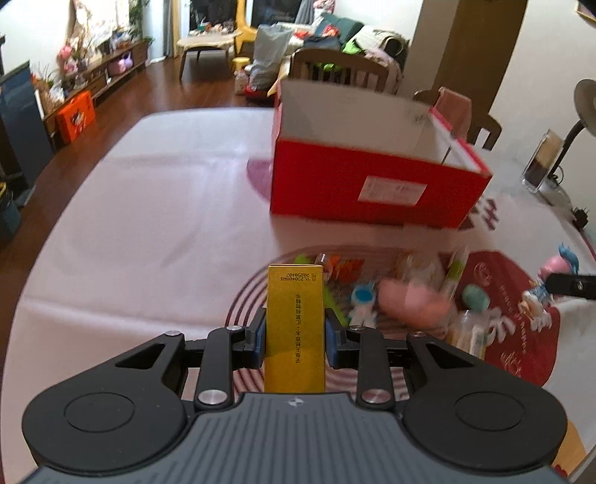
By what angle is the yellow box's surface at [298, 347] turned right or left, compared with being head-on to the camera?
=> 1° right.
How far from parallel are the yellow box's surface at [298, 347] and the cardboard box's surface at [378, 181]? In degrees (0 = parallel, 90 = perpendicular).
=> 79°.
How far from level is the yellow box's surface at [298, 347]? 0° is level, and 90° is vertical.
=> 18°.
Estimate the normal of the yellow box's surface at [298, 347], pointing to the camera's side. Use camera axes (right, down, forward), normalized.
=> [0.01, -0.42, -0.91]
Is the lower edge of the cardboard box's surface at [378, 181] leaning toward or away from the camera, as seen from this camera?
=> Away.
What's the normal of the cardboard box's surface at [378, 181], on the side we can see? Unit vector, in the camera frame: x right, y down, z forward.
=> [0.04, 0.81, -0.59]
